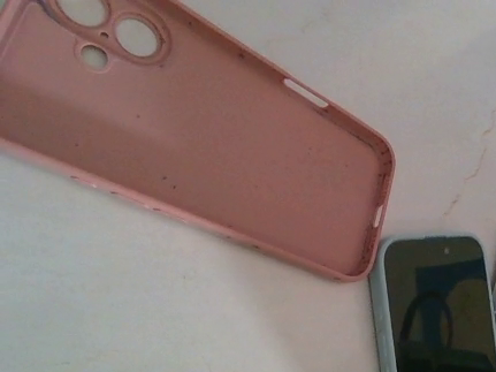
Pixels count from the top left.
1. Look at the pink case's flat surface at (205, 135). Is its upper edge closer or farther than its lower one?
Farther
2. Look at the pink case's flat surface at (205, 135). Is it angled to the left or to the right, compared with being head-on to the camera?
Right
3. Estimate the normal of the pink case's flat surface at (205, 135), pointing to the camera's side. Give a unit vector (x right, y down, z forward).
(0.36, -0.26, -0.90)
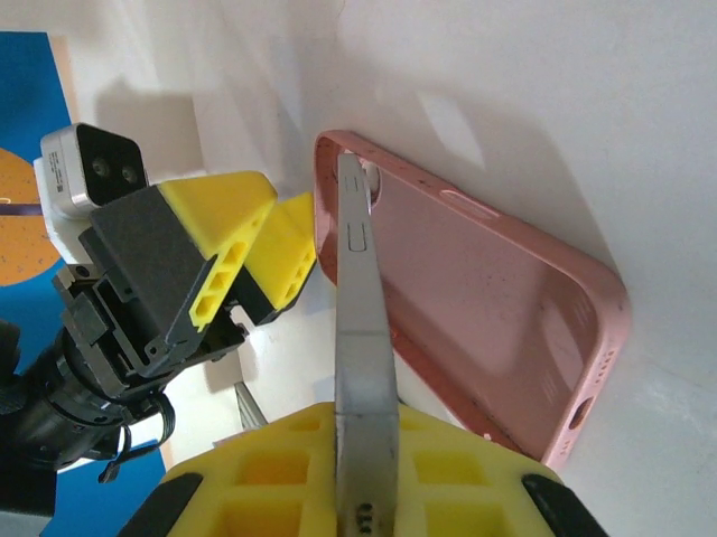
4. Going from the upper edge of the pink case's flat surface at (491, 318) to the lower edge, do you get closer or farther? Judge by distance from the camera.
Farther
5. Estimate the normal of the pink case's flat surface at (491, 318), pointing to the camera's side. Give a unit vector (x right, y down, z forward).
(-0.87, 0.21, -0.44)
